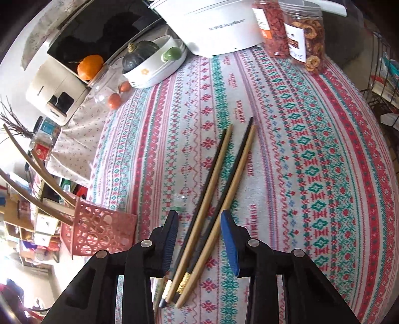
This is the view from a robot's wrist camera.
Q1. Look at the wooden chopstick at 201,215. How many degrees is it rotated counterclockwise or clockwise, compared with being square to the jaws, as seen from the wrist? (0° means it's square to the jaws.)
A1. clockwise by 22°

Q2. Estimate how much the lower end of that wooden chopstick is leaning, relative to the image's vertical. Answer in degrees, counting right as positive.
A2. -20

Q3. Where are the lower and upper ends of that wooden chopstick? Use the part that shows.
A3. 168,302 and 232,124

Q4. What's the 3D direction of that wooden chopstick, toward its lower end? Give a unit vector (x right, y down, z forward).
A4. (-0.34, 0.90, -0.28)

